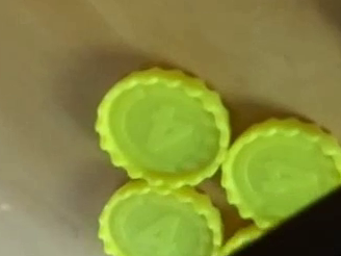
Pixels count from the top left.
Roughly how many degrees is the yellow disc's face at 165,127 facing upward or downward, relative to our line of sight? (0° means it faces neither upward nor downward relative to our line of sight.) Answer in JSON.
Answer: {"direction": "down", "degrees": 34}
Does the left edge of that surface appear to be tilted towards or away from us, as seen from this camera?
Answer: away
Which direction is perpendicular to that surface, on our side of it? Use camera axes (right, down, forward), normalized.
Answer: (-0.32, 0.53, -0.78)
